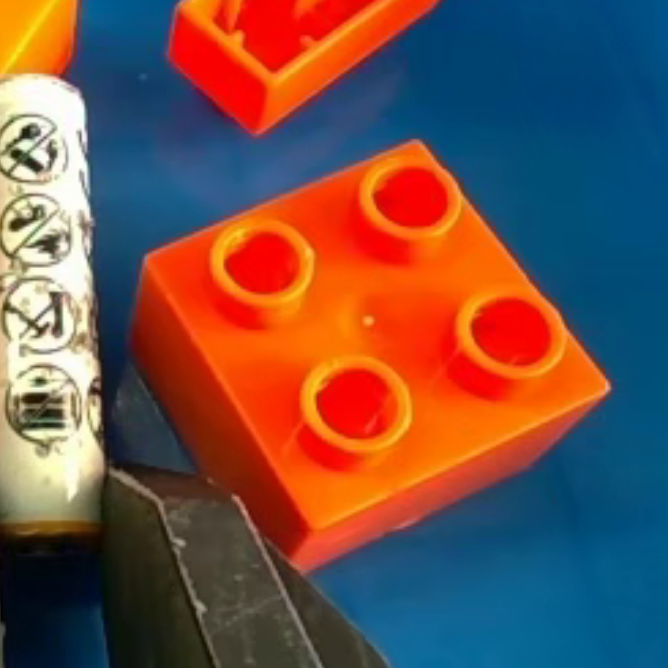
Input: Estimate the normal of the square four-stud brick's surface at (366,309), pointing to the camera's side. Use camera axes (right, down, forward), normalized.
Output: (0.29, -0.54, -0.79)
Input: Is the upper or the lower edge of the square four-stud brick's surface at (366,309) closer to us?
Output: Lower
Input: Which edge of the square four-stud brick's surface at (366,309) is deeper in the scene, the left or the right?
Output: Right
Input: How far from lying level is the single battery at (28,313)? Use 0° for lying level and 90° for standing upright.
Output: 4 deg
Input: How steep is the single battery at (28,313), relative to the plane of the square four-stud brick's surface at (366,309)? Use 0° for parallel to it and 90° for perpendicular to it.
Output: 8 deg
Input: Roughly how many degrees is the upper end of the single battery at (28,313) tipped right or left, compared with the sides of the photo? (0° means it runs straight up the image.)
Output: Left by 3 deg
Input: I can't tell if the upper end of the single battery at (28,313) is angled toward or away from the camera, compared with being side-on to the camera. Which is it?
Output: Away
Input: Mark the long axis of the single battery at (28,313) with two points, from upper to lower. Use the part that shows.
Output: (14,76) and (42,538)
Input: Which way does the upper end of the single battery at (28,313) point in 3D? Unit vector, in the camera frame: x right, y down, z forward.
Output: (-0.15, -0.91, 0.39)
